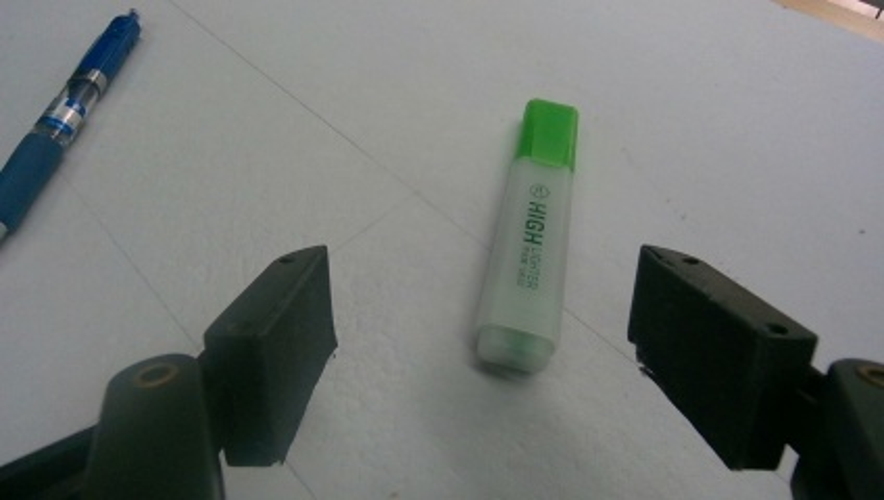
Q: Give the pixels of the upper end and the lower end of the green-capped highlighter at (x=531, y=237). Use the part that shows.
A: (x=554, y=101) and (x=509, y=368)
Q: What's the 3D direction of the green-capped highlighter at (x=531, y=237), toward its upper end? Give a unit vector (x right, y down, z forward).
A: (0.24, -0.78, 0.57)
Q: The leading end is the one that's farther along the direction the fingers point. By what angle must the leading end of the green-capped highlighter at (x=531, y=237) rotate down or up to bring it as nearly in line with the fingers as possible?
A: Turn it 36° down
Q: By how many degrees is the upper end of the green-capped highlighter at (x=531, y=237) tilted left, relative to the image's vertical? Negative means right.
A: -10
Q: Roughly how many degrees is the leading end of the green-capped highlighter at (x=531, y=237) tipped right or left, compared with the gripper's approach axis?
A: 17° right
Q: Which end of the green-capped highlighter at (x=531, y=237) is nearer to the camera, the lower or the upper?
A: Lower
